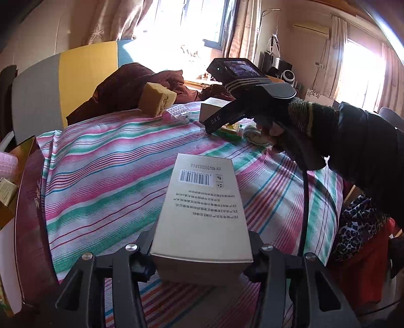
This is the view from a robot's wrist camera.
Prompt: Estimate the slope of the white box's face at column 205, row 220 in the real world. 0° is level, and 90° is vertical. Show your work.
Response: Normal (right, down, forward): (0.10, -0.85, -0.52)
Up: (0.15, -0.82, -0.55)
Result: 4 deg

